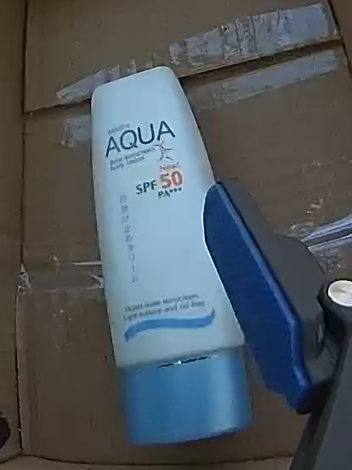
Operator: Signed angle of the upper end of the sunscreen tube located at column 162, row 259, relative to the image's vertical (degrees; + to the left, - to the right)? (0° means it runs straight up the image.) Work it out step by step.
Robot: Ends: upper column 130, row 72; lower column 186, row 443
Result: 9
